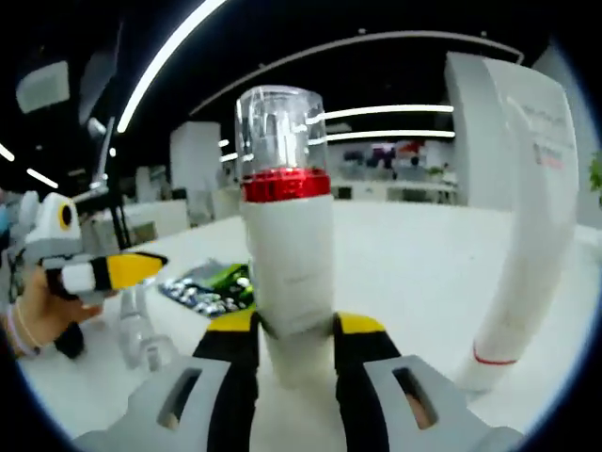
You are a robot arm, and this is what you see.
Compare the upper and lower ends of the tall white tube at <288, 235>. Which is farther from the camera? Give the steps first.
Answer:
Ends: upper <275, 85>; lower <306, 384>
Axis, lower to upper (right, down, forward): x=-0.09, y=-0.98, z=-0.19
Result: Lower
